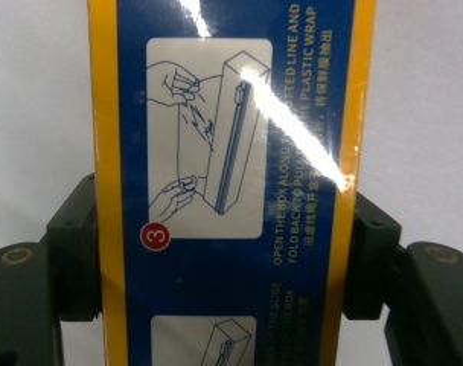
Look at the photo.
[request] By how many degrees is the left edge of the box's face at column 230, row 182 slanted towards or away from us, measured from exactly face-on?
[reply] 8° towards
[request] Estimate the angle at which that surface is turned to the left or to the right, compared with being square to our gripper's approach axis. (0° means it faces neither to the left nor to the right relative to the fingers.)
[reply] 0°
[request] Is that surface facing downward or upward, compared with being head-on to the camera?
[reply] down
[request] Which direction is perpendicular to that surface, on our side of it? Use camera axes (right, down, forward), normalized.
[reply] x=0.13, y=0.20, z=-0.97
